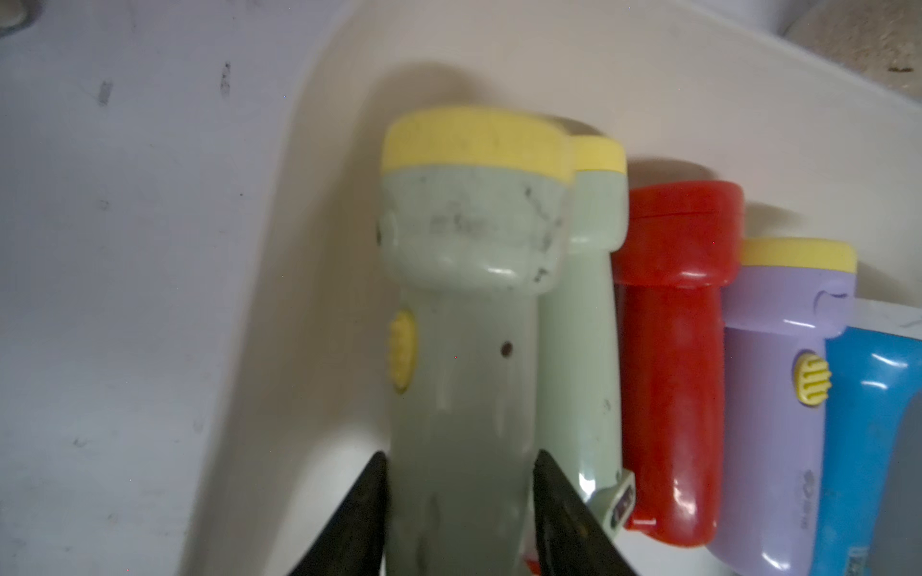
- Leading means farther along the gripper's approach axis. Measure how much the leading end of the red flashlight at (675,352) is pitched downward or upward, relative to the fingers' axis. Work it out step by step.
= Ends: upper (680,182); lower (669,545)
Axis, lower to upper (right, down, forward): [0.01, -1.00, -0.05]
Fingers: [-0.01, -0.47, 0.88]
Result: 65° upward
